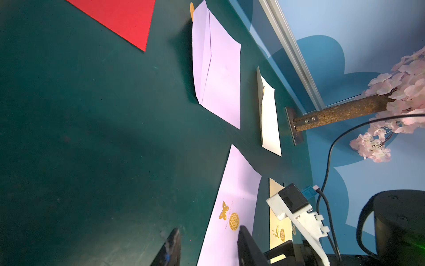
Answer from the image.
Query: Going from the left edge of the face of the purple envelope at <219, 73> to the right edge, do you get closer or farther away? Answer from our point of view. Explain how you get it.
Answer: Normal (right, down, forward): (0.73, -0.23, -0.65)
Result: farther away
